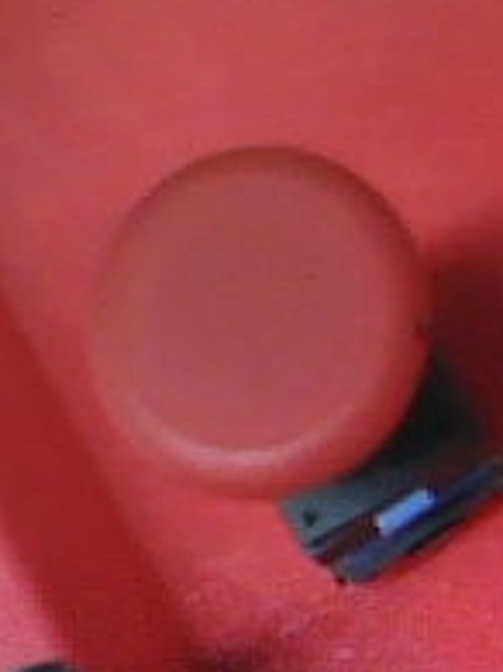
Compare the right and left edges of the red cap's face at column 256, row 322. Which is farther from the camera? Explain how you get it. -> Normal (right, down, forward): [-0.23, -0.27, -0.94]
Result: Left
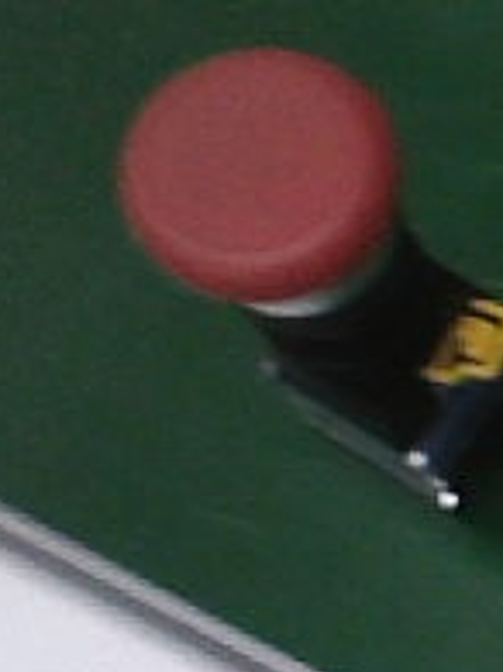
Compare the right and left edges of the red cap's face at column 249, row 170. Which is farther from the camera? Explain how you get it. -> Normal (right, down, forward): [-0.34, -0.37, -0.87]
Result: Left
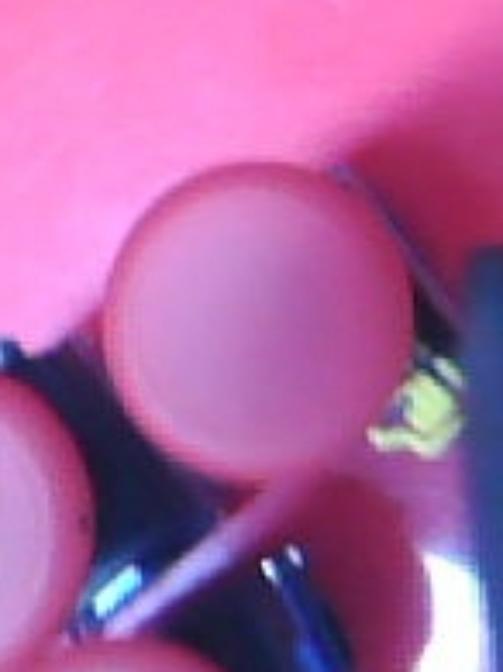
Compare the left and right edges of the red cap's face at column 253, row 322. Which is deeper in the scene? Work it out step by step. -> Normal (right, down, forward): [-0.16, 0.03, -0.99]
Result: Left
